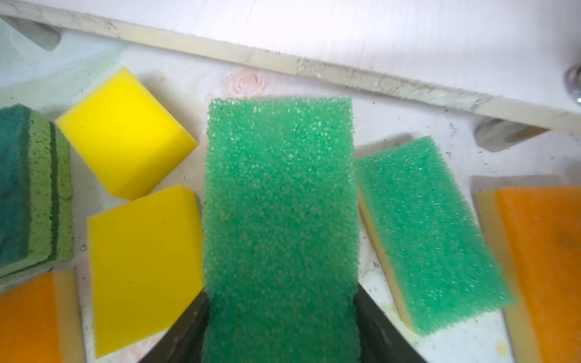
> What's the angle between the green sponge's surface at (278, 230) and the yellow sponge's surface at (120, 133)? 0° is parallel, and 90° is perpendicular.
5 degrees
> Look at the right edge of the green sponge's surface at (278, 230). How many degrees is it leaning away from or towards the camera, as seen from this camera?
away from the camera by 1 degree
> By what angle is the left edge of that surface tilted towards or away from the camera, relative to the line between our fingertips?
towards the camera by 2 degrees
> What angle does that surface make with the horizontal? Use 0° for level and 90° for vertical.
3 degrees
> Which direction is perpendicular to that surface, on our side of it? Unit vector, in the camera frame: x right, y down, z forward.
[0.08, -0.21, -0.97]
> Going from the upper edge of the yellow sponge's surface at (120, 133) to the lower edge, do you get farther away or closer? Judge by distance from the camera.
closer
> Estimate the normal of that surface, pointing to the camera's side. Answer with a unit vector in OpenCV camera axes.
[0.00, -0.24, -0.97]
